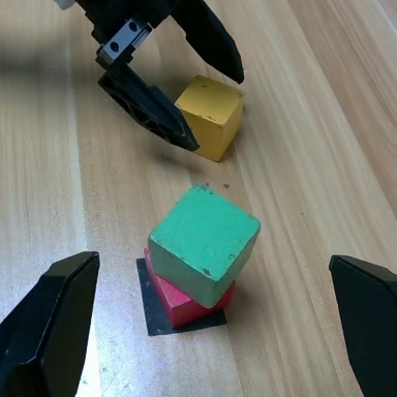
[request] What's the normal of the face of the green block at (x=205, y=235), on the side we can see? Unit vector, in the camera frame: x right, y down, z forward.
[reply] (0.02, -0.56, -0.83)
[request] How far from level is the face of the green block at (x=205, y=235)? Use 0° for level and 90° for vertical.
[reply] 2°
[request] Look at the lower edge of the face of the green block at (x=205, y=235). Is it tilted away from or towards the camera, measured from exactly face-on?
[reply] Towards
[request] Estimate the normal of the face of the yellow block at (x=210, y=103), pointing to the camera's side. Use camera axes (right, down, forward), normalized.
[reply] (0.03, -0.56, -0.82)
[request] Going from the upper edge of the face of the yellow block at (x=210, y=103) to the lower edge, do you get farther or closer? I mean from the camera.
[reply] Closer
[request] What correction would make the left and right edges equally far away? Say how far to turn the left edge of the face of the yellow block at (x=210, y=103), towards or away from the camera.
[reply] Turn it 4° away from the camera
